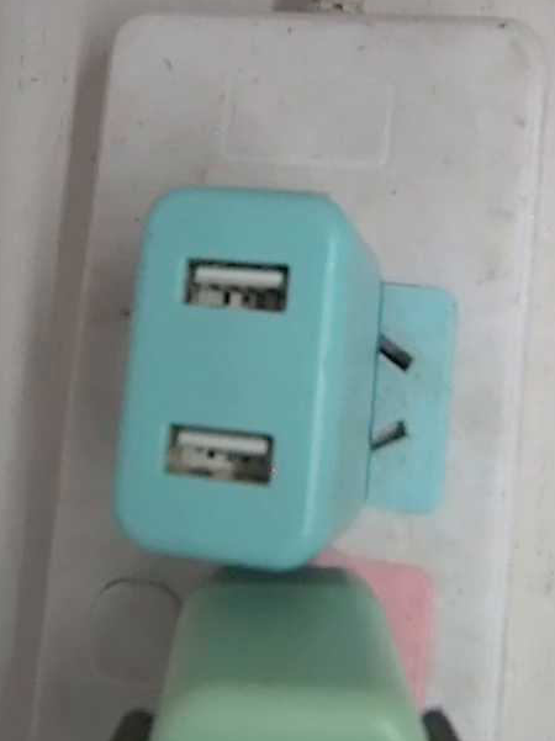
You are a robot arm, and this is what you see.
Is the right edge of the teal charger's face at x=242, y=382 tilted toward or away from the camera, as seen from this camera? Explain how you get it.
Normal (right, down, forward): [-0.17, -0.02, -0.99]
Result: Toward.

